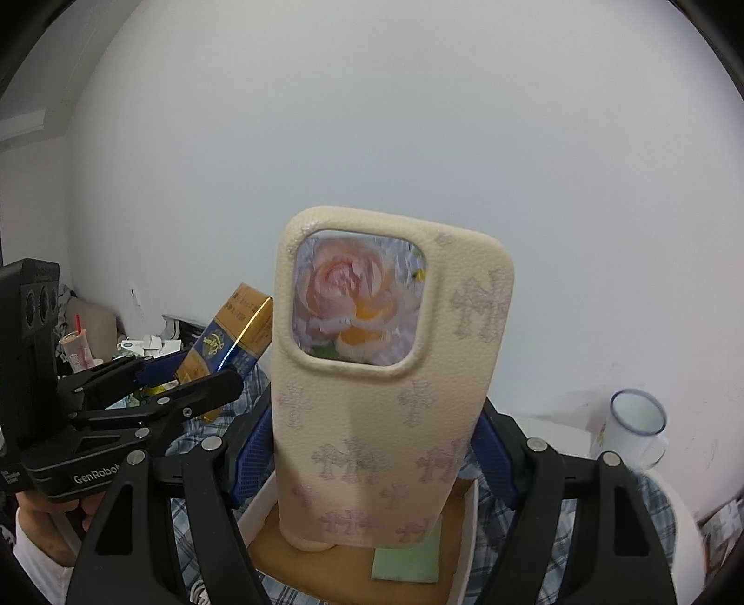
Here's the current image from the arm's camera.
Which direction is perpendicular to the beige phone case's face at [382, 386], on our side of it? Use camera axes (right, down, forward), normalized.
x=-0.01, y=0.13, z=-0.99
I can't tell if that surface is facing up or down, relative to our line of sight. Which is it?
down
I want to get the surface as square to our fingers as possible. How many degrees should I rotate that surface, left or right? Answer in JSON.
{"turn": "right", "degrees": 1}
